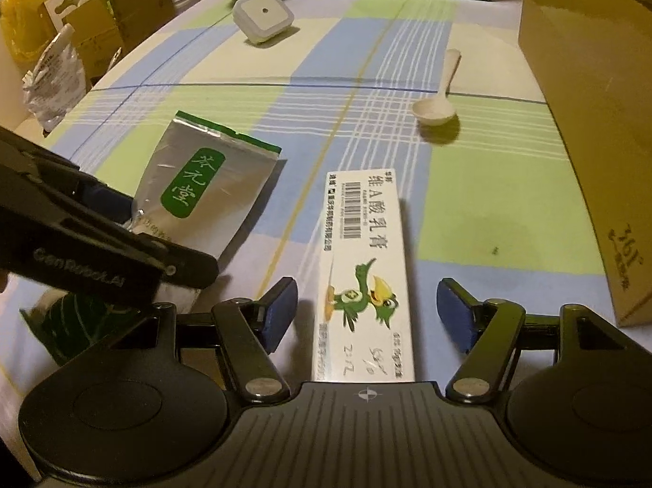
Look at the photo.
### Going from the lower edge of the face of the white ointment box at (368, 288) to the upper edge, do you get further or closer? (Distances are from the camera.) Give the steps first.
Normal (right, down, forward): (-0.15, -0.60, -0.78)
Result: further

